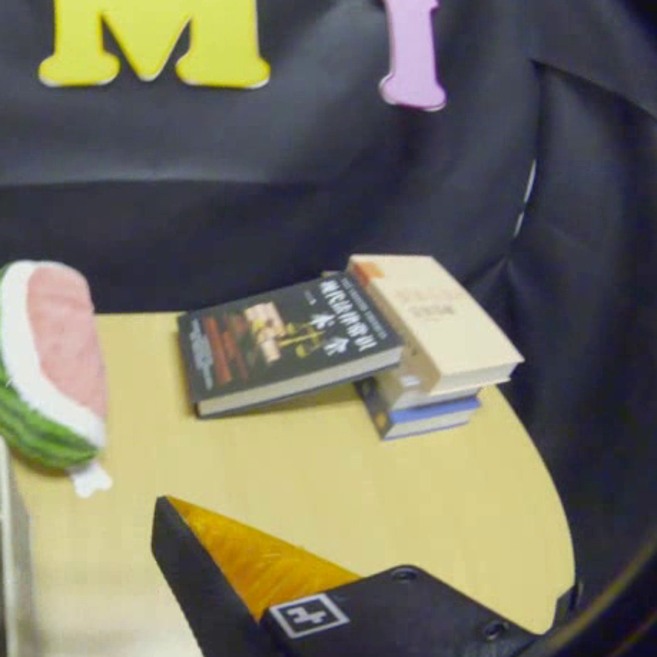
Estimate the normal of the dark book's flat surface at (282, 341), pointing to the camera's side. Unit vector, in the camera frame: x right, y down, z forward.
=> [-0.03, -0.70, -0.71]
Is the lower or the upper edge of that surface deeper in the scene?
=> Upper
